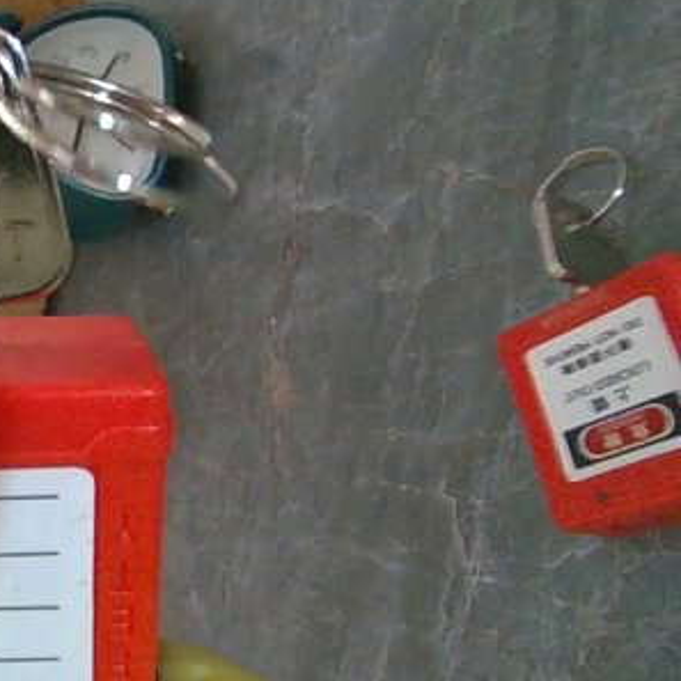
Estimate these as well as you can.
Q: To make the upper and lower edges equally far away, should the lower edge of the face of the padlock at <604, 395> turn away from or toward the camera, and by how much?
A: turn it away from the camera by 8 degrees
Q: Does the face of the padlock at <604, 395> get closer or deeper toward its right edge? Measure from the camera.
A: closer
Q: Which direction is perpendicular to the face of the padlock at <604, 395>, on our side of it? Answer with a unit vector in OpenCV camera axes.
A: [-0.72, -0.14, -0.68]
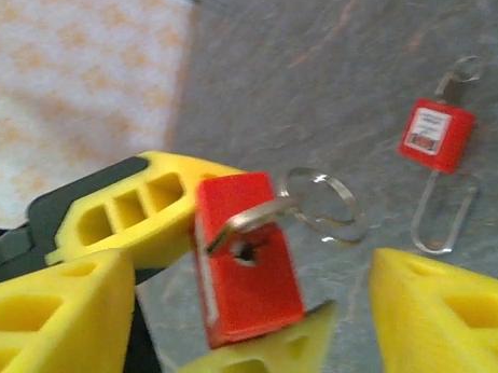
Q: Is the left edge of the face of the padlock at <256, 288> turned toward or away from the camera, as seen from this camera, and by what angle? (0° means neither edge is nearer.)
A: toward by 6 degrees
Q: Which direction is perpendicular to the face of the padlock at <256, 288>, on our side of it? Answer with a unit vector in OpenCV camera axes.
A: [0.09, -0.19, -0.98]
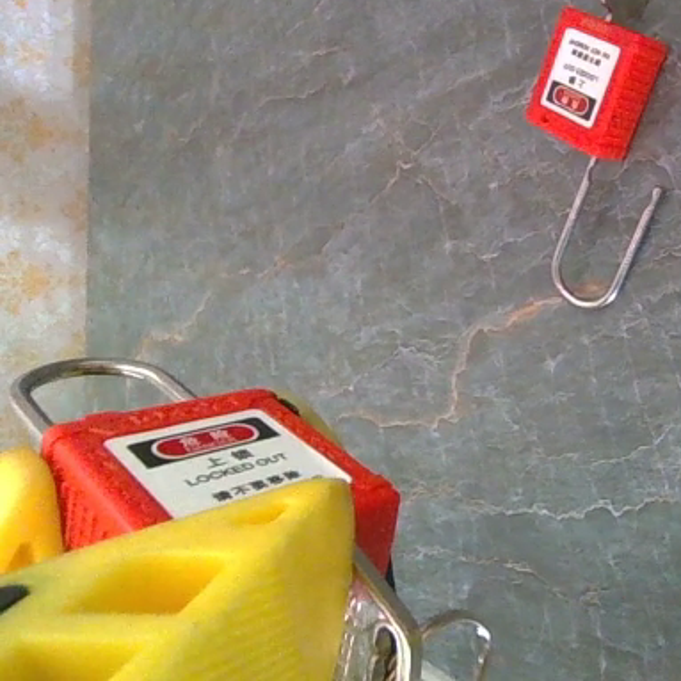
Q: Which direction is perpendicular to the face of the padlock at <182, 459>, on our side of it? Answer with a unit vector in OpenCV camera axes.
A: [0.16, -0.90, -0.40]
